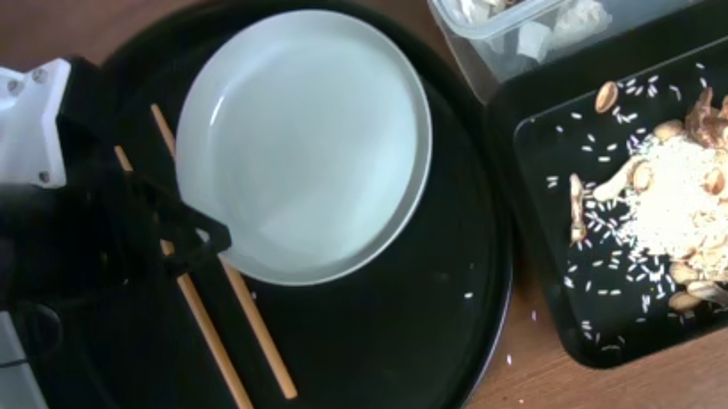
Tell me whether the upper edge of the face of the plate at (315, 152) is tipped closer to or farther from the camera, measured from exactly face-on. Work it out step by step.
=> Normal (right, down, forward): x=-0.42, y=-0.21, z=-0.88
Result: Farther from the camera
